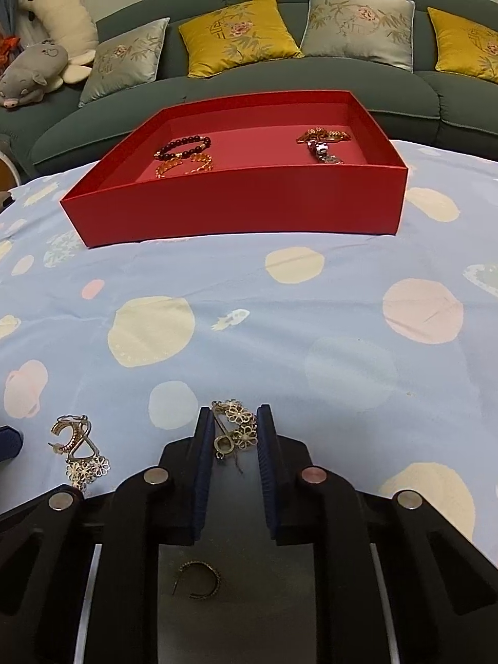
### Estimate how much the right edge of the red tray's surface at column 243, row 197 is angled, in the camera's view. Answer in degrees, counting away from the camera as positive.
-10

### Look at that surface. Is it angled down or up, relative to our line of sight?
down

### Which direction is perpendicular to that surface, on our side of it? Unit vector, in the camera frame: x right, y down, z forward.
(-0.14, 0.82, -0.55)

